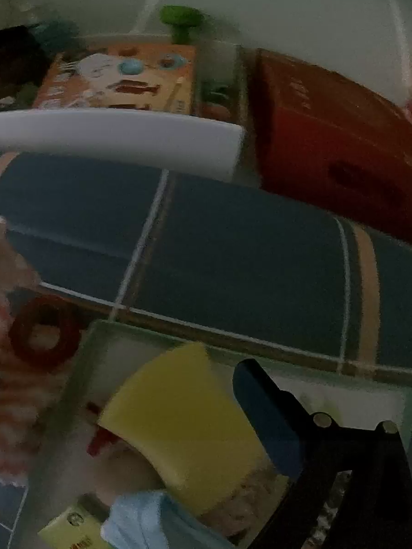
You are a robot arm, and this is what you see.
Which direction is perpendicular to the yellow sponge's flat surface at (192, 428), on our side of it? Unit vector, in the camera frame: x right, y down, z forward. [0.48, -0.45, -0.75]
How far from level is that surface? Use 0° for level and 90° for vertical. 20 deg
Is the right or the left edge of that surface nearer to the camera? the left edge
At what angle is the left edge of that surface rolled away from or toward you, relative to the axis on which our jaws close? 12 deg toward me
